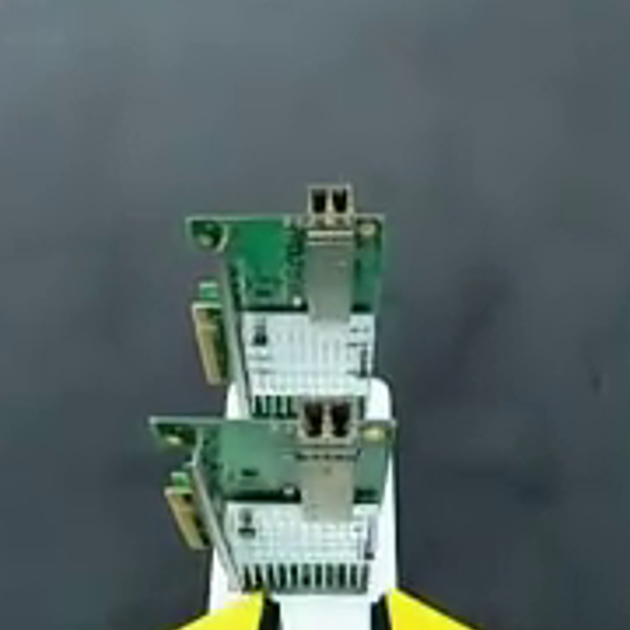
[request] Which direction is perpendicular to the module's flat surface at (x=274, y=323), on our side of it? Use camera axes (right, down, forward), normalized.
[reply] (-0.07, 0.74, -0.66)
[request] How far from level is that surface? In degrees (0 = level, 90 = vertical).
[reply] 87°
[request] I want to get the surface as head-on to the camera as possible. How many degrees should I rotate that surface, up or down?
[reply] turn it up by 49°
